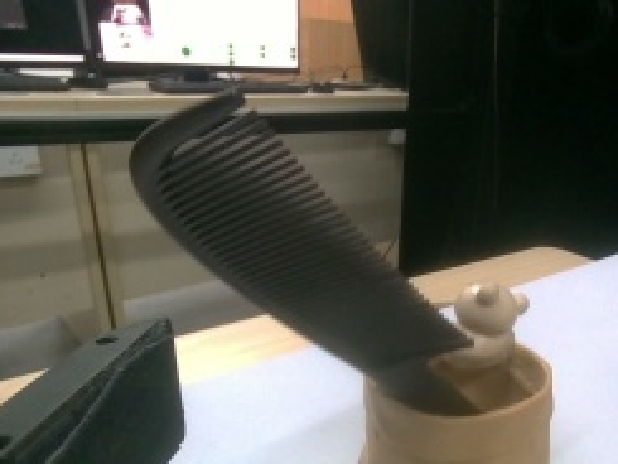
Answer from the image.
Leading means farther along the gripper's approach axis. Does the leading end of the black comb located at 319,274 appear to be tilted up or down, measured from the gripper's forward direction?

down

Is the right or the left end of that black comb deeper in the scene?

the right end

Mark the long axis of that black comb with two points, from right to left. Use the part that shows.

473,411 and 152,124

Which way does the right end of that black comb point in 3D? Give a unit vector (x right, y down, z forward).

(0.61, 0.58, 0.54)

